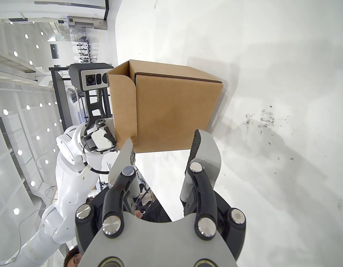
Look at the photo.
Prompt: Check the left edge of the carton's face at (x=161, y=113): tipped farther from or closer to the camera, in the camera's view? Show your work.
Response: Normal (right, down, forward): x=0.30, y=0.55, z=-0.78
Result: Closer to the camera

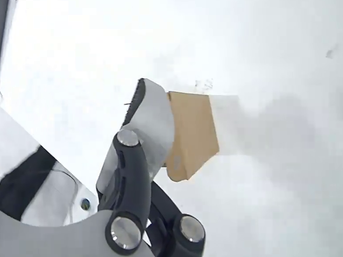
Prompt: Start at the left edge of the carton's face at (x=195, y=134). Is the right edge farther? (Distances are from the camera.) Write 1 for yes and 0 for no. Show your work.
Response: Normal (right, down, forward): x=0.93, y=-0.11, z=-0.36
Result: 1

